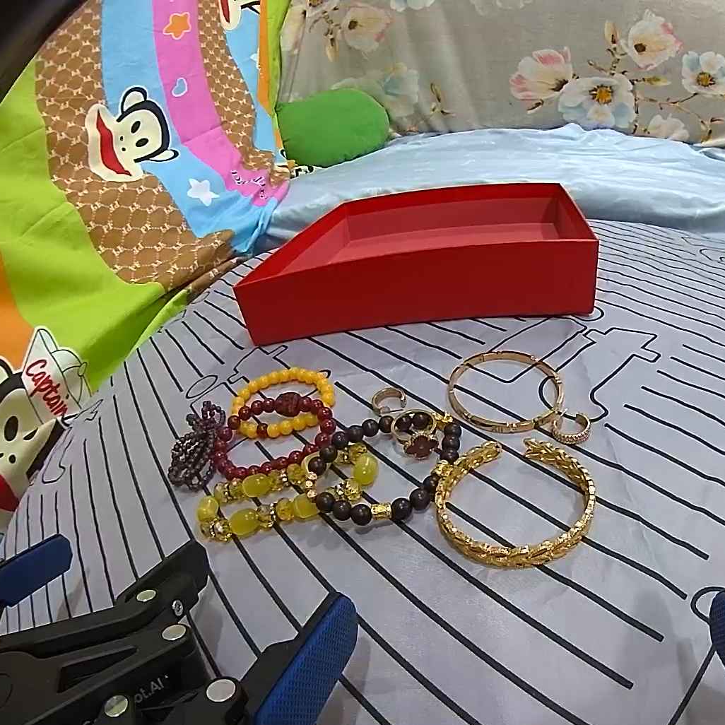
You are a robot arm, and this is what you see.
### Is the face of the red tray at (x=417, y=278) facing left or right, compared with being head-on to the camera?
Left.

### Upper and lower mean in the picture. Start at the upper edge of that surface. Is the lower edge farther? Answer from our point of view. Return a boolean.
True

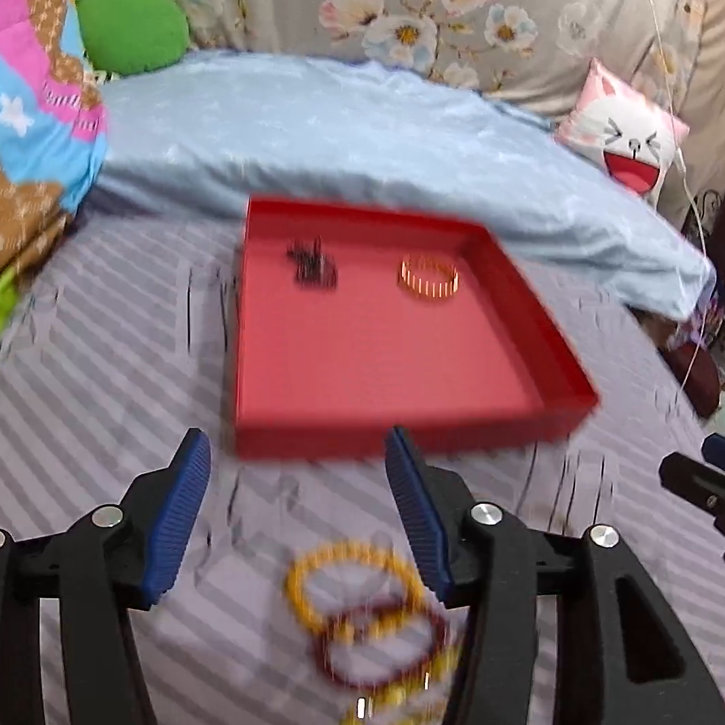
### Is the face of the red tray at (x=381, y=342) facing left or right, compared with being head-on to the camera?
Right.

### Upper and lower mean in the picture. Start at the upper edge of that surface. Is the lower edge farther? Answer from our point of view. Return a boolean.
False

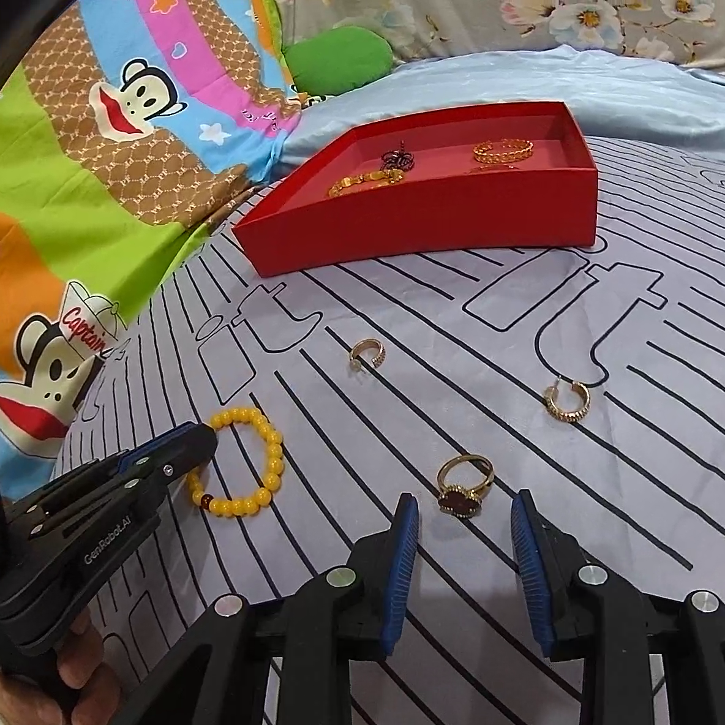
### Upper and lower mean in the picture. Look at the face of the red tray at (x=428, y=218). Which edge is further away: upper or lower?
The lower edge.

